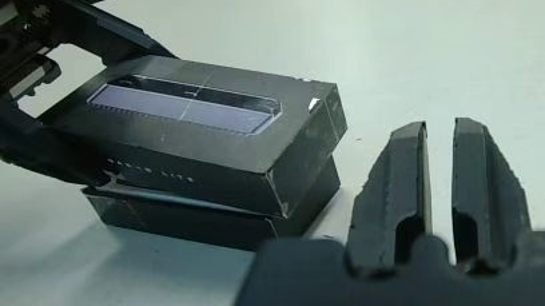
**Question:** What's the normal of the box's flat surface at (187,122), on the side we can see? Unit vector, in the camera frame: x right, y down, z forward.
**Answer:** [-0.34, -0.63, -0.70]

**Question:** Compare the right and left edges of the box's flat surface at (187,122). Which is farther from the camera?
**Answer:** The left edge

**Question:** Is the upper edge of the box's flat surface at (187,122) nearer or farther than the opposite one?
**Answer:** Farther

